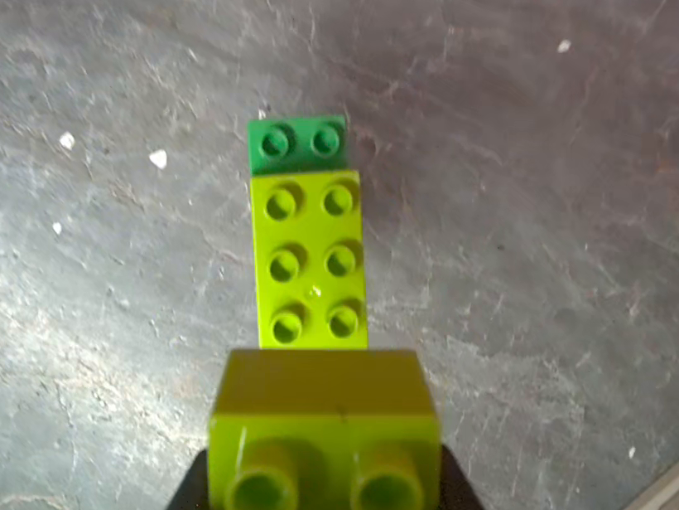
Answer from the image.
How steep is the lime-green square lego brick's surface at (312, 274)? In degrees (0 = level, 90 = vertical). 2 deg
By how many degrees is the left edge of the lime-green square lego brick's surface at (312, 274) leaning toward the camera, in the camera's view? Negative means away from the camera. 5
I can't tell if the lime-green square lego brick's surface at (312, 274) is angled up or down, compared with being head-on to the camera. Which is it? down
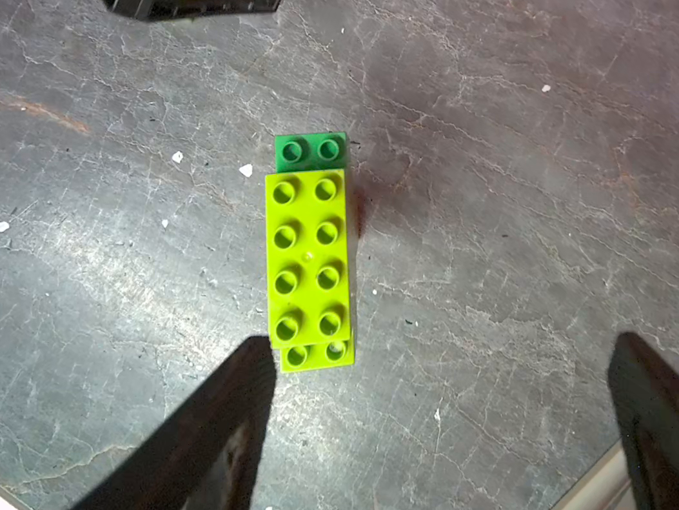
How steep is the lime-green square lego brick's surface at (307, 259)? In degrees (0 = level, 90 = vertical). 2 deg
